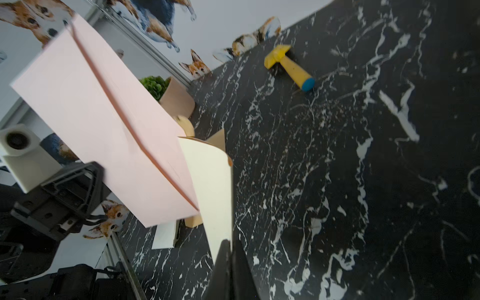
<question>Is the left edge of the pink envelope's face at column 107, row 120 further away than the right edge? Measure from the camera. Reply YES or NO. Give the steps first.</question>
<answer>Normal (right, down, forward): (-0.11, 0.45, -0.88)
Result: YES</answer>
